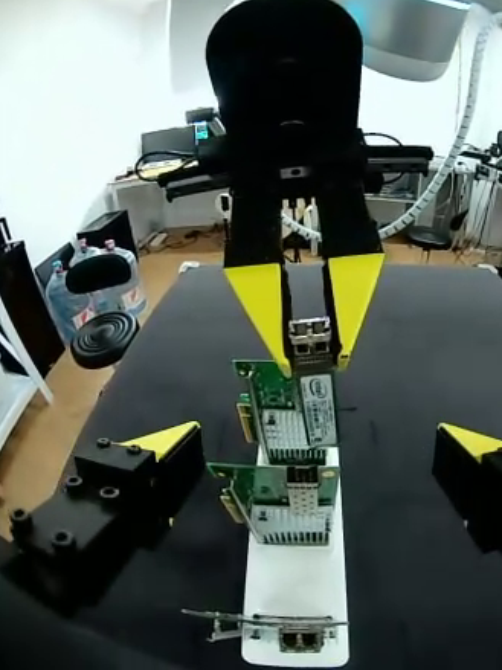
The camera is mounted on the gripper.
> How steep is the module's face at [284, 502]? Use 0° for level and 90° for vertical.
87 deg
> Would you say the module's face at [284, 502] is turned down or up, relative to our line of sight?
Down
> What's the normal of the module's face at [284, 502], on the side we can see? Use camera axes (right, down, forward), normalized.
(-0.15, 0.57, -0.81)
